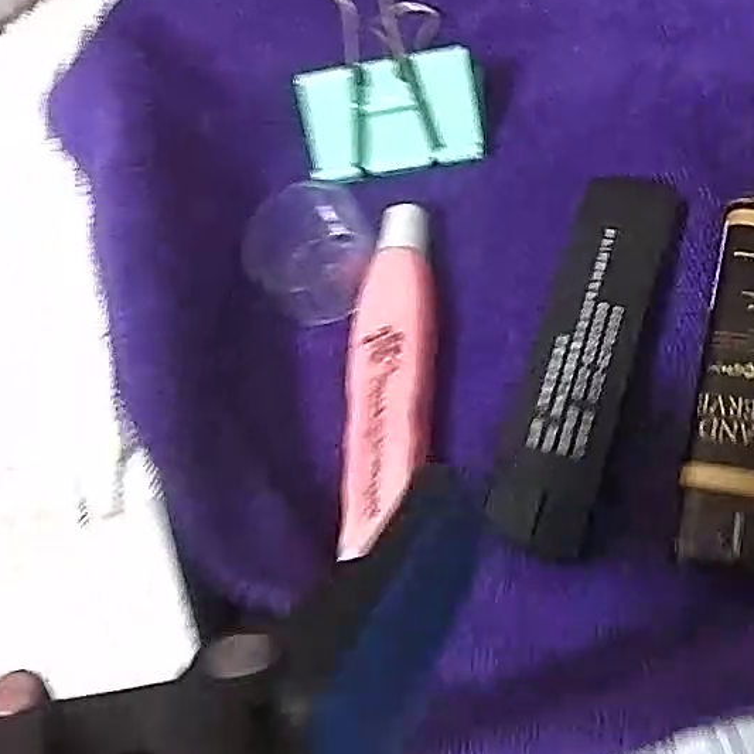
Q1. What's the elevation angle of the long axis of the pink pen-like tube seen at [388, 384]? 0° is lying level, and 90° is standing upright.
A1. 2 deg.

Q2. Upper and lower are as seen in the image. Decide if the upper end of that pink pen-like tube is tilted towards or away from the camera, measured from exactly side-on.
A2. Away.

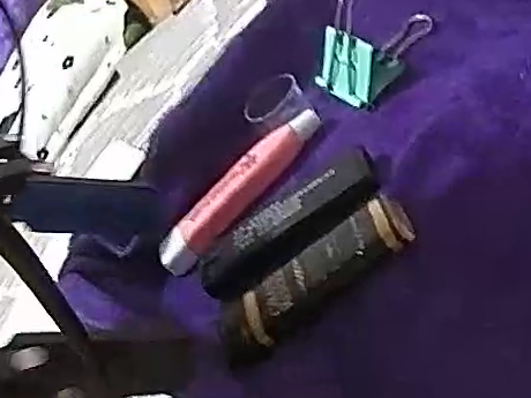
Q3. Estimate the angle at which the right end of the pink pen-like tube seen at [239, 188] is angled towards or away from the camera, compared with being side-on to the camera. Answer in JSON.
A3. {"direction": "towards", "degrees": 3}

